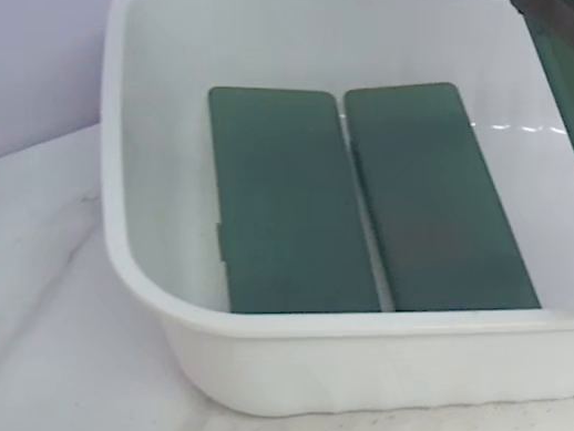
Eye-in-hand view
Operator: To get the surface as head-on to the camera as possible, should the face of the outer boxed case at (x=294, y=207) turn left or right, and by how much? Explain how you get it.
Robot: Normal (right, down, forward): x=-0.10, y=-0.80, z=-0.59
Result: turn it right by 9 deg
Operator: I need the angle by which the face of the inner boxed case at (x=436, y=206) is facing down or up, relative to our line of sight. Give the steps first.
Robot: Normal (right, down, forward): x=-0.07, y=-0.80, z=-0.59
Result: up by 54 deg
